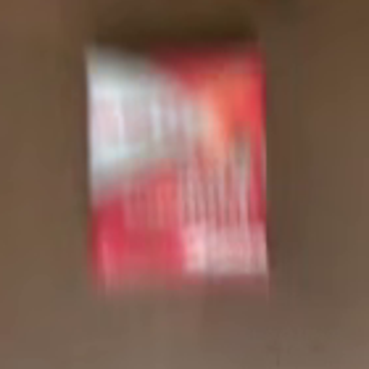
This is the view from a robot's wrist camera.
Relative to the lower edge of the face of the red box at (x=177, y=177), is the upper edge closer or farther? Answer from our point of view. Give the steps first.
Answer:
Normal (right, down, forward): (-0.12, -0.14, -0.98)
Result: Farther
